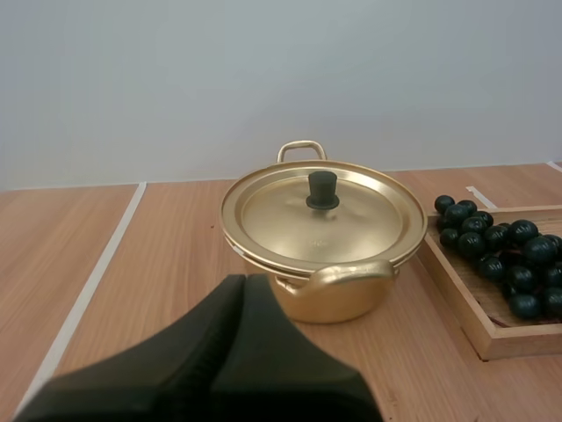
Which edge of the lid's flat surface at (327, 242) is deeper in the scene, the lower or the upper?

the upper edge

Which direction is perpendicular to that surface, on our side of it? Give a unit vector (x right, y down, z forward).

x=-0.01, y=-0.82, z=-0.57

